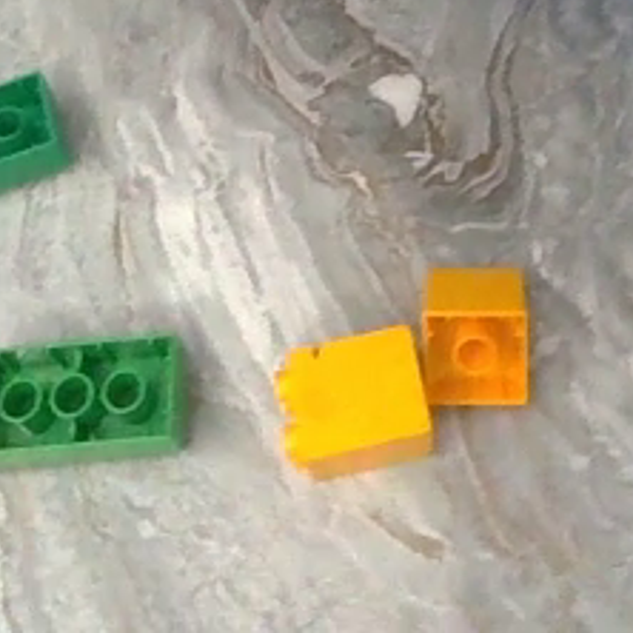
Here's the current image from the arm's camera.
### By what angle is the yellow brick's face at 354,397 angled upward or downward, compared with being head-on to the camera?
Upward by 14°

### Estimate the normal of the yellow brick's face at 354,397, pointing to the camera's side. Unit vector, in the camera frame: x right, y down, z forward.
x=-0.14, y=-0.30, z=-0.94

